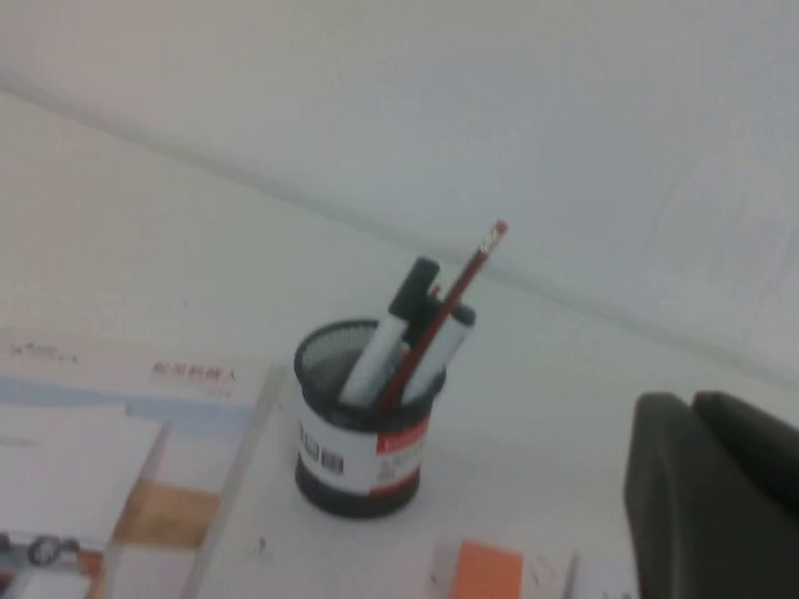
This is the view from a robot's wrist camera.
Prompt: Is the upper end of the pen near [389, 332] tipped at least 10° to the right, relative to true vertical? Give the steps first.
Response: Ends: upper [430, 259]; lower [347, 405]
Axis, lower to upper (right, down, forward): [0.49, -0.86, -0.12]
Up: [0.12, -0.84, -0.53]
Result: Yes.

